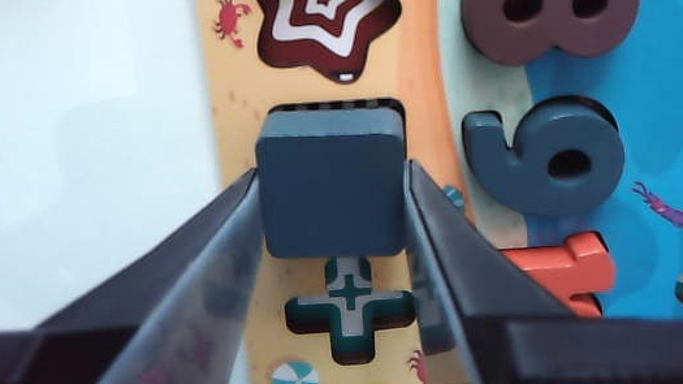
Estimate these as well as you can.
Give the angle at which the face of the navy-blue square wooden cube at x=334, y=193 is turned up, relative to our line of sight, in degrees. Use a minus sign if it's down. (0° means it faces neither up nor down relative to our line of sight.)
-29

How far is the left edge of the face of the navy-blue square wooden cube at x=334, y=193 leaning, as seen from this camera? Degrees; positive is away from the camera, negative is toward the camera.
5

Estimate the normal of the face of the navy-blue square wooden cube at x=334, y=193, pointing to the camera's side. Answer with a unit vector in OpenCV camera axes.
x=-0.06, y=0.48, z=-0.87

